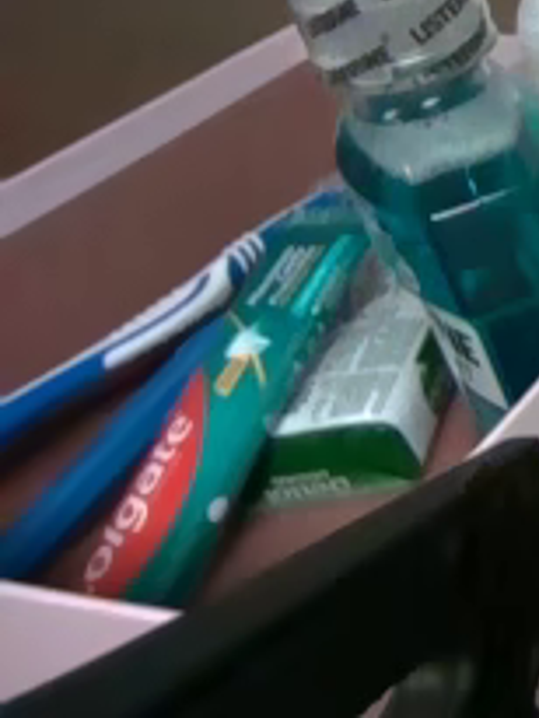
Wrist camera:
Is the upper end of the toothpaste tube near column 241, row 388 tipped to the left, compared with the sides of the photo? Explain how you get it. Ends: upper column 341, row 207; lower column 120, row 598
Result: Nope.
